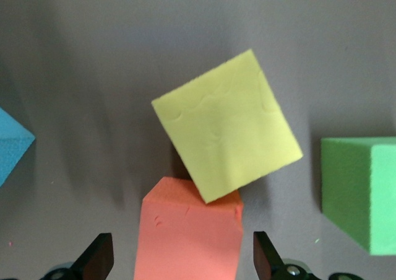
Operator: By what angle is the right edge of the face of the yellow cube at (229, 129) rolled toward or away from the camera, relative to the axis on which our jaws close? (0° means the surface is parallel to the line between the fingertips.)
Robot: Toward by 4 deg
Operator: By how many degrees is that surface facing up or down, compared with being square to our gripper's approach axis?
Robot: Up by 1 deg
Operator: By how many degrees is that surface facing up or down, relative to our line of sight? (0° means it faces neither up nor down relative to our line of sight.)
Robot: Down by 1 deg
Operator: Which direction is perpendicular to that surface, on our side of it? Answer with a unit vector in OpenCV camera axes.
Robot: x=-0.07, y=0.05, z=-1.00
